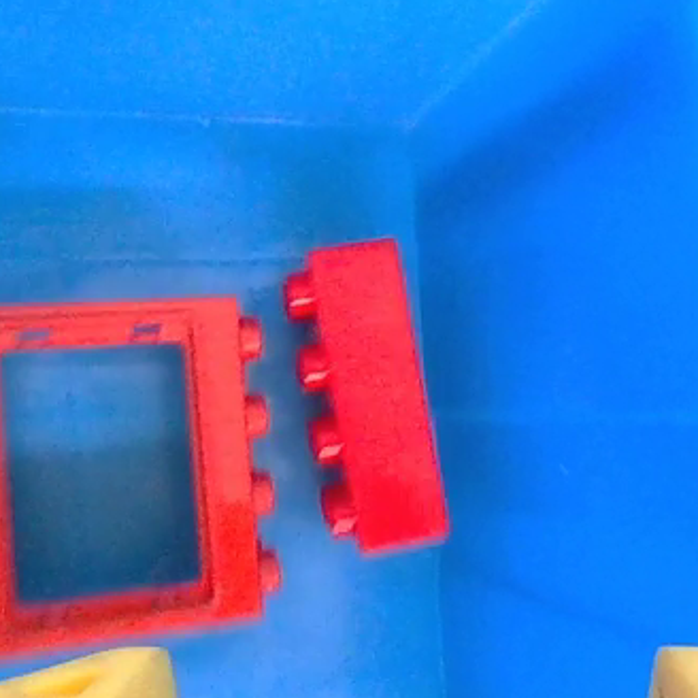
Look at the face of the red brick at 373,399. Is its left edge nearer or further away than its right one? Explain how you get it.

Normal (right, down, forward): (0.15, -0.09, -0.98)
Result: Nearer

